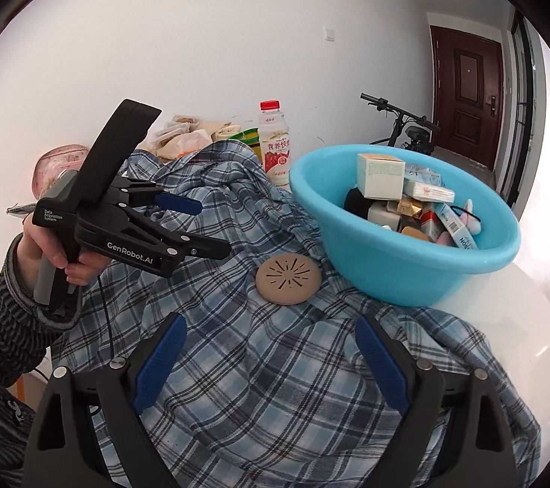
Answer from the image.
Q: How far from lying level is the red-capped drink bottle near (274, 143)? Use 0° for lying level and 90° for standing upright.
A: 85°.
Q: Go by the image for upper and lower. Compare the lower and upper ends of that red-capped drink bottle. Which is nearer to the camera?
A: Upper.
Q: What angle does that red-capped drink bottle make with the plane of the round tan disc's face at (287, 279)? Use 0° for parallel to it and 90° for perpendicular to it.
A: 85°.
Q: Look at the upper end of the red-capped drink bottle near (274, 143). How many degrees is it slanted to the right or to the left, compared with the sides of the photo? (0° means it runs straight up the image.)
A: 6° left.
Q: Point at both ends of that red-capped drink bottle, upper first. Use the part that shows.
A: (270, 100) and (279, 187)
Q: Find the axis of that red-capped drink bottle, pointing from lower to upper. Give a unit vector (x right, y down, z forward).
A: (-0.09, -0.81, -0.58)
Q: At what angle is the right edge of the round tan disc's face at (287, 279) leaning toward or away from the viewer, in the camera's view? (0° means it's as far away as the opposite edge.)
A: 5° toward.
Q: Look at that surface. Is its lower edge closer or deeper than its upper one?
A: Closer.
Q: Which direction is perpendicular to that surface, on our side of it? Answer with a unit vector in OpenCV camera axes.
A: (-0.10, -0.75, -0.65)
